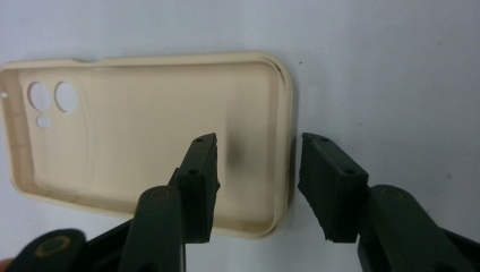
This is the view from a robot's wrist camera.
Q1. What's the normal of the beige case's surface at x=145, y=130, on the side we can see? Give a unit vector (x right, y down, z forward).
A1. [-0.30, 0.16, -0.94]

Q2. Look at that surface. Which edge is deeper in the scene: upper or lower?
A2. lower

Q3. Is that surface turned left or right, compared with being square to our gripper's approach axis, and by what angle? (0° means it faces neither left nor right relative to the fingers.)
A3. 17° left

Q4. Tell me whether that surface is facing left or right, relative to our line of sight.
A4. left

